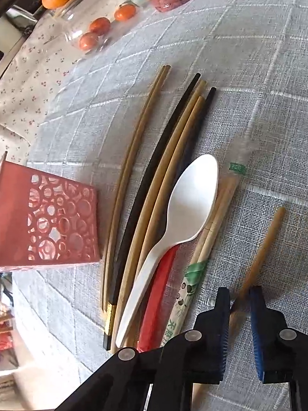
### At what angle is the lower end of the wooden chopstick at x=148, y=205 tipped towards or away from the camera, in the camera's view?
Away by 6 degrees

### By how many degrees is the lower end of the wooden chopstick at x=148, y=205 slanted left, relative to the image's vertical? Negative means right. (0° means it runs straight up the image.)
19

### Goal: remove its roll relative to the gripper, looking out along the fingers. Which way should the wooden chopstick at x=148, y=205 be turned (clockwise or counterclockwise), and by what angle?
Turn it counterclockwise by 21 degrees

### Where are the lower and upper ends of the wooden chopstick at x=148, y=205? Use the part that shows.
x=116, y=339 and x=204, y=80

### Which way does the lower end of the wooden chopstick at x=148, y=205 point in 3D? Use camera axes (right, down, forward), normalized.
[-0.33, 0.94, 0.06]

